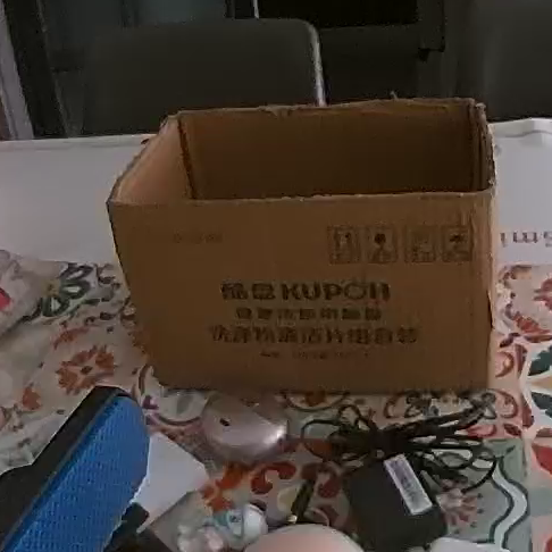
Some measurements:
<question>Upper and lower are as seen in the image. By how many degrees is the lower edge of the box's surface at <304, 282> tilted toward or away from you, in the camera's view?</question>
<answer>away from me by 37°</answer>
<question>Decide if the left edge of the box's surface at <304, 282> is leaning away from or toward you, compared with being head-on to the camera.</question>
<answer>away from me</answer>
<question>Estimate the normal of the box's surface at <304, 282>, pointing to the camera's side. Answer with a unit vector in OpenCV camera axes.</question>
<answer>x=-0.21, y=0.58, z=-0.78</answer>
